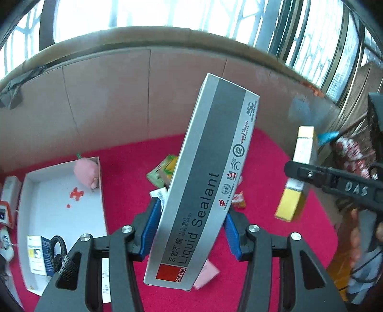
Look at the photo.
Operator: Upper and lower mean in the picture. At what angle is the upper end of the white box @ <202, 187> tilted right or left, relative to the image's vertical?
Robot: 20 deg right
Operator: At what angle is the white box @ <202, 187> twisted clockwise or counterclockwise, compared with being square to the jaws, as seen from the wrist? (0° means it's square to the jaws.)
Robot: 20 deg clockwise
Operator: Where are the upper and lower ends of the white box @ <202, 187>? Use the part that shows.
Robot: <237, 81> and <160, 289>
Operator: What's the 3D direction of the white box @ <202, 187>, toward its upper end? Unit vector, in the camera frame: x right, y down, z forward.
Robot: [0.33, -0.94, 0.03]
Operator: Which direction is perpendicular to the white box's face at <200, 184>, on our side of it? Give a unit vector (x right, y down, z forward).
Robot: [0.12, 0.00, -0.99]
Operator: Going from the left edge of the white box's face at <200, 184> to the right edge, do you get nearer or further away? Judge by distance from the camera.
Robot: further away
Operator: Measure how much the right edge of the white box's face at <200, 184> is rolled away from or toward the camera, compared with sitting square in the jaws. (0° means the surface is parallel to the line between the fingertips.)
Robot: 5 deg away
